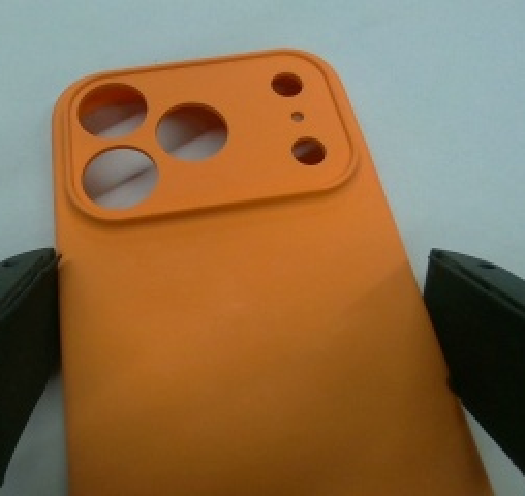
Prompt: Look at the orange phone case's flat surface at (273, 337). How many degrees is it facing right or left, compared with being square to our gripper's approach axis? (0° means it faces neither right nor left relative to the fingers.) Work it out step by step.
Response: Normal (right, down, forward): (0.18, -0.25, -0.95)
Fingers: (-0.14, -0.32, 0.94)
Result: right by 2 degrees

